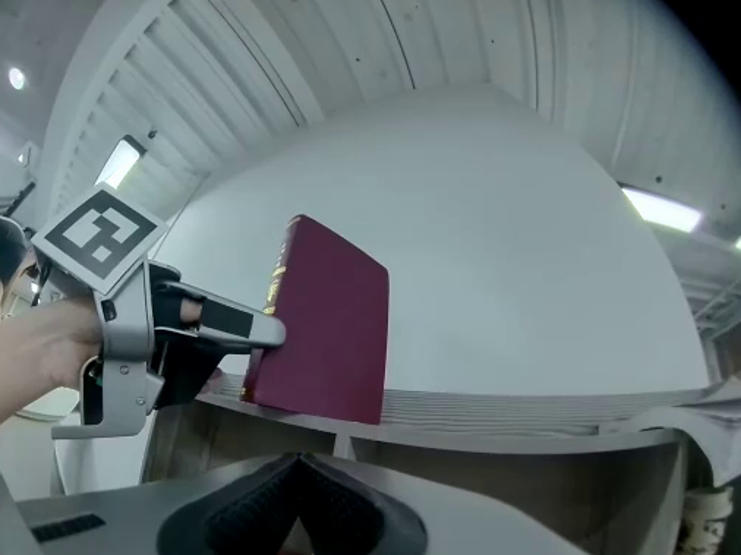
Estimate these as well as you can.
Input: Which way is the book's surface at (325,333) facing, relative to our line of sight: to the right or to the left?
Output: right
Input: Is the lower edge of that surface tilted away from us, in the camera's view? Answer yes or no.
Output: no
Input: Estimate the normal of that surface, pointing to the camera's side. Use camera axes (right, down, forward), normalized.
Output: x=0.71, y=-0.38, z=-0.59
